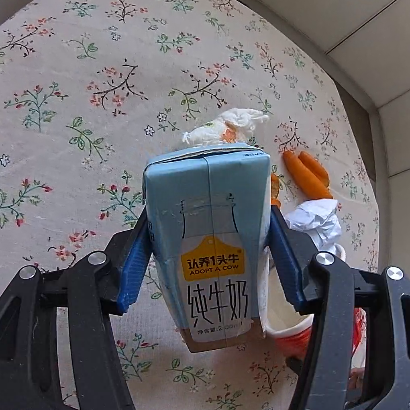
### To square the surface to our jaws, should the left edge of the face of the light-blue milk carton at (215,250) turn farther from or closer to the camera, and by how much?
Turn it 7° farther from the camera

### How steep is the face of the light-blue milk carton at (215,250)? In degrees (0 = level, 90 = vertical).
37°

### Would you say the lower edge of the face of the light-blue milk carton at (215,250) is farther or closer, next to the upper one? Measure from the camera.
Farther

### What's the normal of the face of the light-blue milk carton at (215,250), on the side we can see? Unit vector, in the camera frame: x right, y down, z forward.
[0.10, 0.39, -0.92]

